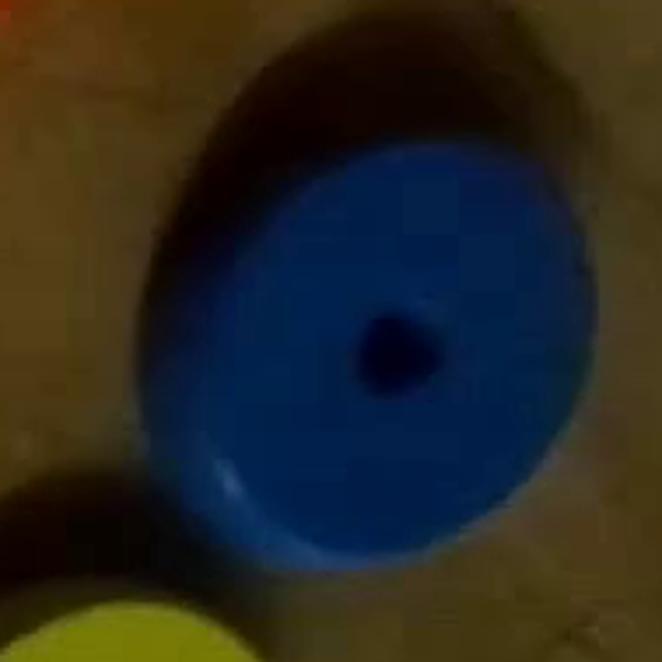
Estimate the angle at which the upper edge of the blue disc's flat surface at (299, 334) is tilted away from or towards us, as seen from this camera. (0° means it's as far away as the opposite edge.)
5 degrees towards
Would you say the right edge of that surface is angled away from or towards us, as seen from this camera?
away
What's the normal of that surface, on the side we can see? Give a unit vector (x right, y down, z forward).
x=0.52, y=0.07, z=-0.85
